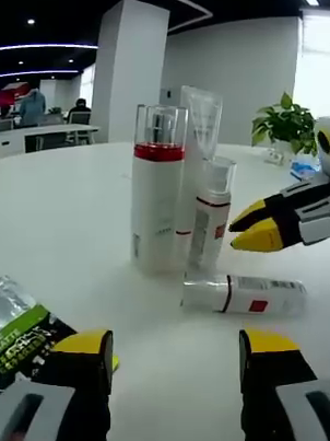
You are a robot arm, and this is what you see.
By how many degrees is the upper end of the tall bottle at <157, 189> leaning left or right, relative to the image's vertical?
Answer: 1° right
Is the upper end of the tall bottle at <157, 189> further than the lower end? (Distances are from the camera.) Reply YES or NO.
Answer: NO
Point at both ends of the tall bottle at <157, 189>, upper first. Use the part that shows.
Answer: <159, 105> and <156, 273>
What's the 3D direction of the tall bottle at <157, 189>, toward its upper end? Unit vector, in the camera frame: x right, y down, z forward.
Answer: x=0.02, y=-0.93, z=-0.37
